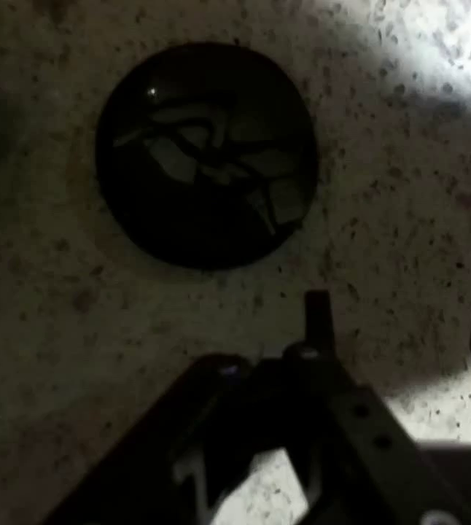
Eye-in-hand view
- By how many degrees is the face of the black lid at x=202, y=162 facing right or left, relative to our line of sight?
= left by 11°
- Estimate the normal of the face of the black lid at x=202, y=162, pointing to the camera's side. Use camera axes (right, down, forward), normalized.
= x=-0.13, y=0.20, z=-0.97
